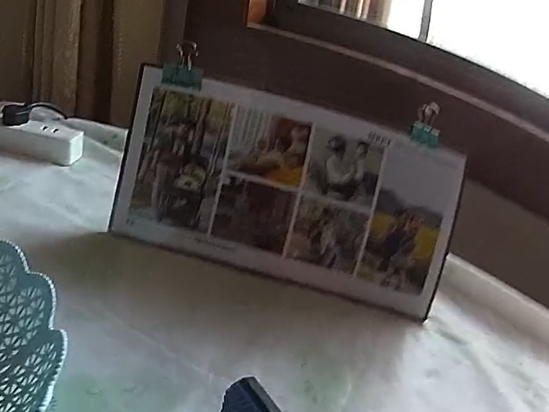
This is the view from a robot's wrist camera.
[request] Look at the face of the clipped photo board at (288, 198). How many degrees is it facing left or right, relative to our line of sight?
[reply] 8° right
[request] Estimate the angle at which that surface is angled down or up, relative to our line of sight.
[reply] 4° down
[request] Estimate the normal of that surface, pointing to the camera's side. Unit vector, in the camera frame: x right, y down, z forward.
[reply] x=0.11, y=0.09, z=-0.99
